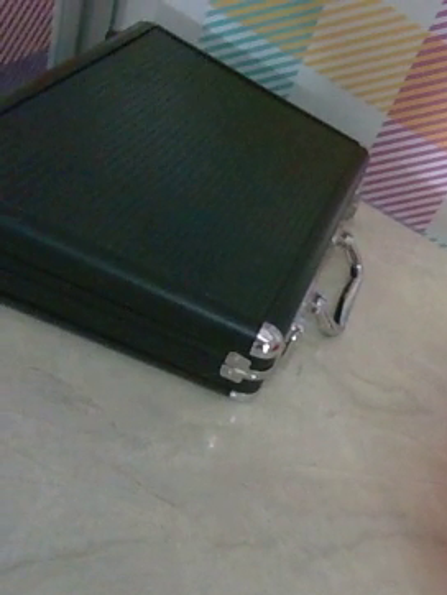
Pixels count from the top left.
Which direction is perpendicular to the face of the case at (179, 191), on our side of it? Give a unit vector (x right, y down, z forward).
(0.28, -0.69, -0.66)
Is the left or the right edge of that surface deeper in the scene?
The right edge.
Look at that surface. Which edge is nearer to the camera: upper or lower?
The lower edge.
